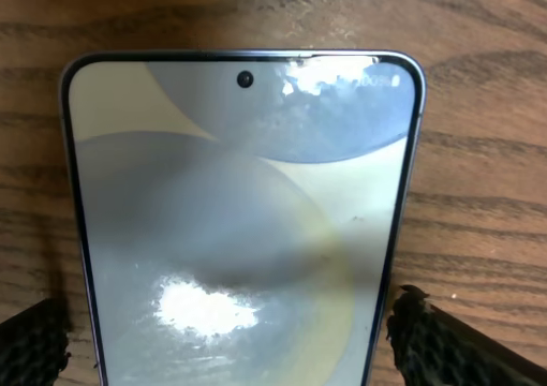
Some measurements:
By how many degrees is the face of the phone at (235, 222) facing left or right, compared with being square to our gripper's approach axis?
Right by 3 degrees
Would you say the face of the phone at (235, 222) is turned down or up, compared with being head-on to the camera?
Down
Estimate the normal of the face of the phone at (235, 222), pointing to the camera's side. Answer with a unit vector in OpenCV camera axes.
(0.20, 0.30, -0.93)
